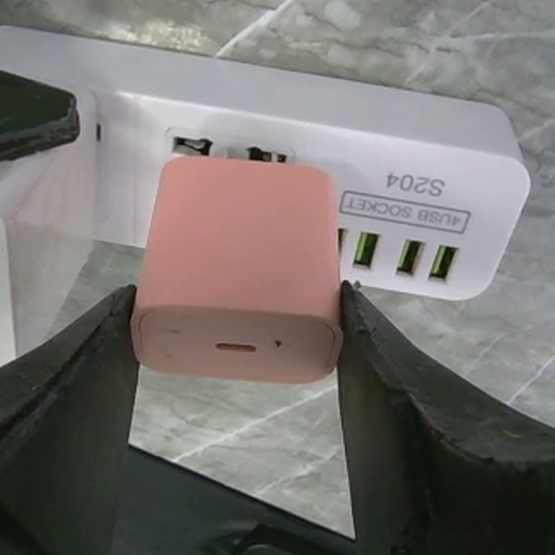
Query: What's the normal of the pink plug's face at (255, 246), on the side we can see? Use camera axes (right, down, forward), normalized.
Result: x=0.07, y=-0.59, z=-0.81
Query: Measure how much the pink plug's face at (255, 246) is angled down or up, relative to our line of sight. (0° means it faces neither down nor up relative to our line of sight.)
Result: 38 degrees up
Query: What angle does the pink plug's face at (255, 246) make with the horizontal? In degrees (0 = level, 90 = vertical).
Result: 74 degrees
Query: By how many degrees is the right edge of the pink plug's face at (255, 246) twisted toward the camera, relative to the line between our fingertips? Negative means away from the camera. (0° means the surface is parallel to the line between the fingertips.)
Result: -3
